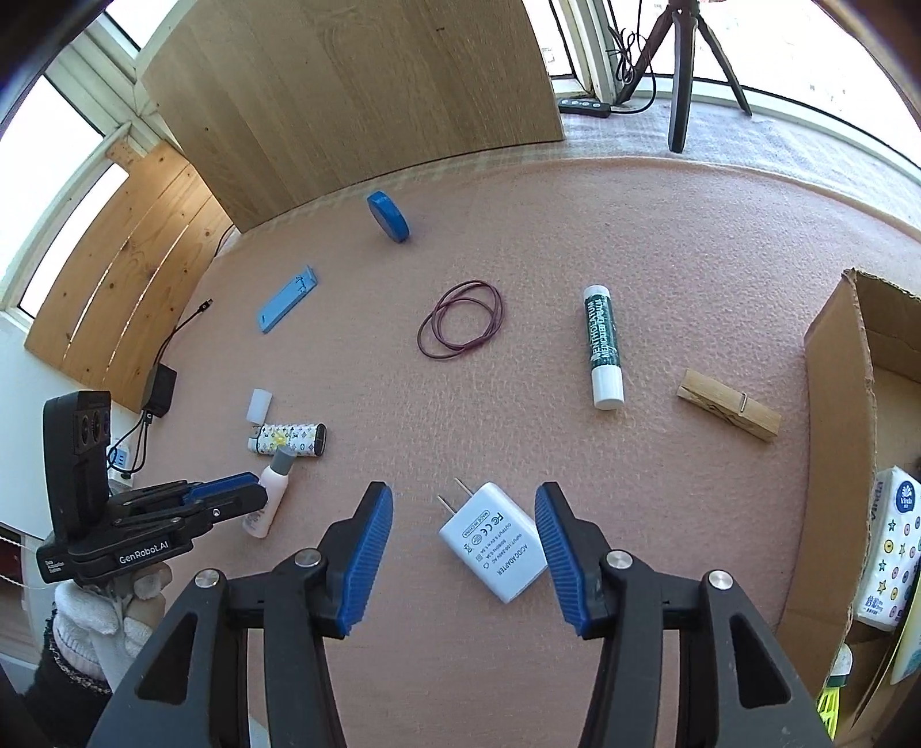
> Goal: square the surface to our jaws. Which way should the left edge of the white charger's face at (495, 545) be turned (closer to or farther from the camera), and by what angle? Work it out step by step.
Normal (right, down, forward): (-0.36, -0.43, -0.83)
Line between the fingertips: (1.00, 0.00, 0.00)
Result: Turn it 21° closer to the camera
